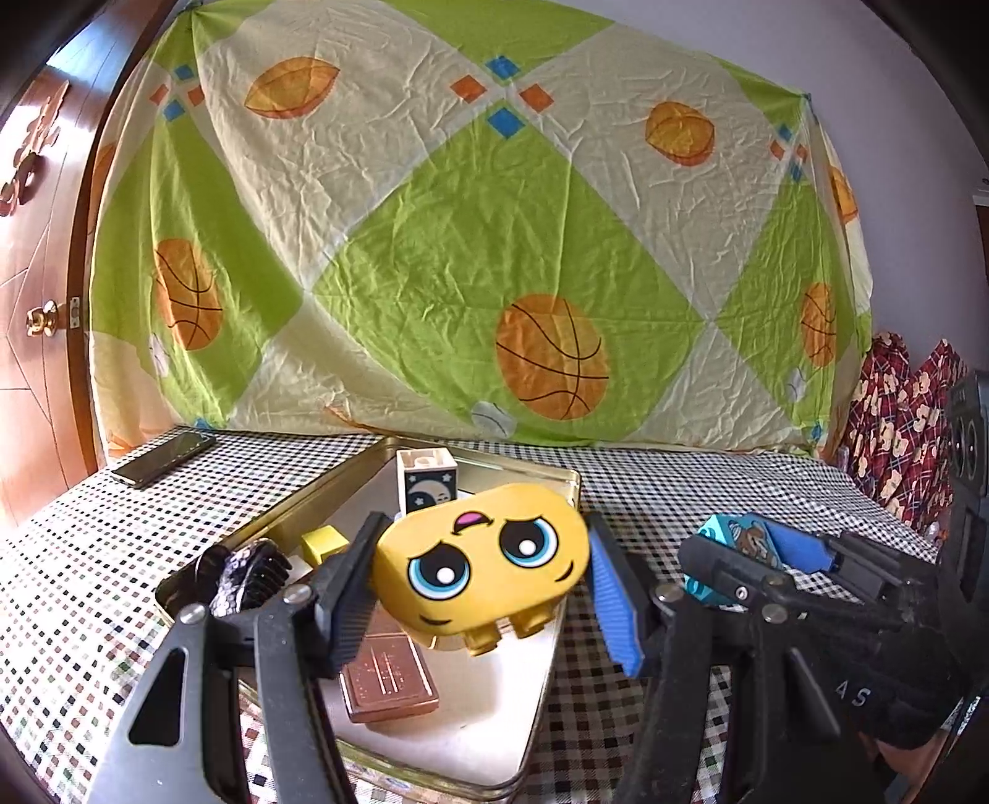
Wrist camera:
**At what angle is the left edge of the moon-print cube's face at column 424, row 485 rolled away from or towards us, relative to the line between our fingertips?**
Towards us by 17 deg

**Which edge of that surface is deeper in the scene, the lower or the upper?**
The lower edge

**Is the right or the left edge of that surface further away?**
The right edge

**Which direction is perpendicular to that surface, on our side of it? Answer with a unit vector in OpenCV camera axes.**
[0.34, 0.18, -0.92]

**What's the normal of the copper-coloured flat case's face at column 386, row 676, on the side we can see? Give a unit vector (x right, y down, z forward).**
[0.18, -0.92, -0.36]

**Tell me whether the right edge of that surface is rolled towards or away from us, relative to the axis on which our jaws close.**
Away from us

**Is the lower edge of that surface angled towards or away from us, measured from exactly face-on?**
Towards us

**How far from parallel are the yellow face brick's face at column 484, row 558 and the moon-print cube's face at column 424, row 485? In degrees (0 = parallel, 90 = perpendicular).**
53 deg

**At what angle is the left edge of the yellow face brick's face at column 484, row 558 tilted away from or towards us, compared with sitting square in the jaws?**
Towards us by 2 deg

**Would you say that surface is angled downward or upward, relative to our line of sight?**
Upward

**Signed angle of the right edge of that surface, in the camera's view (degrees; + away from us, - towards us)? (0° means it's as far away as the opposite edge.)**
3

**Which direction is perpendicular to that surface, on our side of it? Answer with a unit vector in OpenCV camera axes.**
[0.06, -0.65, -0.76]

